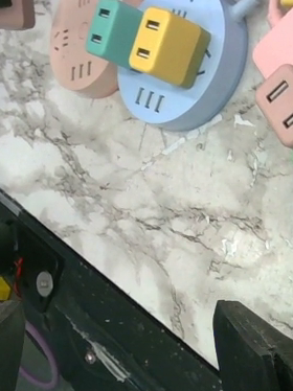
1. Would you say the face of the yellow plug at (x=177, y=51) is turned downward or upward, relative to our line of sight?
downward
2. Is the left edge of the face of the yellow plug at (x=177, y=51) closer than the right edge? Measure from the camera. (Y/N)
Y
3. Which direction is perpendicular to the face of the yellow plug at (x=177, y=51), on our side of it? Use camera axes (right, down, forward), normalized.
(0.64, 0.40, -0.66)
